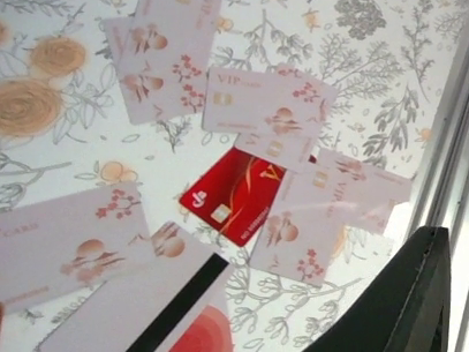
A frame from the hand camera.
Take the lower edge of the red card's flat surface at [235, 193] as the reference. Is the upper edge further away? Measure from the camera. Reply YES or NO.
YES
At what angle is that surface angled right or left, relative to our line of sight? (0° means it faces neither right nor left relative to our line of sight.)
right by 10°
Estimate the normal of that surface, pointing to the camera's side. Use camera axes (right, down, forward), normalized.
x=0.16, y=-0.31, z=-0.94
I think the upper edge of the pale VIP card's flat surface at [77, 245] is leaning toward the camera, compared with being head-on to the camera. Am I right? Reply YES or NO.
NO
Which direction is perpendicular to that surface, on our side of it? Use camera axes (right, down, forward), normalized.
x=0.17, y=-0.30, z=-0.94
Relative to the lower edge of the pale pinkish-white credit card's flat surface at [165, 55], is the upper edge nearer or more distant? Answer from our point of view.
more distant
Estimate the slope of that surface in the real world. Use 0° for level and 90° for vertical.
0°
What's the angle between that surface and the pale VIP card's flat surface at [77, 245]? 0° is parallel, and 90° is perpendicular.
1°
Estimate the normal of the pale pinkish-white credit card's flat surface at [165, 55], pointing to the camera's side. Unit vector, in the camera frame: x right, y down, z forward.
x=0.16, y=-0.29, z=-0.94
